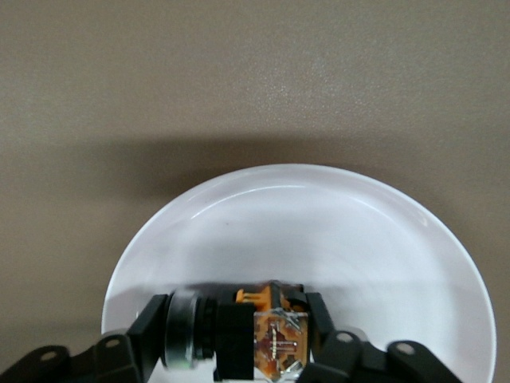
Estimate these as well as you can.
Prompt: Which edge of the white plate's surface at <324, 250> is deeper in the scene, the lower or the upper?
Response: Lower

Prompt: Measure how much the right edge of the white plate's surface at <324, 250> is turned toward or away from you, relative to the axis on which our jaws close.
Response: Toward by 4°

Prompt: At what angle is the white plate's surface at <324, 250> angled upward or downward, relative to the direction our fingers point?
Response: Down by 6°

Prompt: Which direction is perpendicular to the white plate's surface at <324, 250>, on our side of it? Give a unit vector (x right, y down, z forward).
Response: (-0.07, 0.22, -0.97)

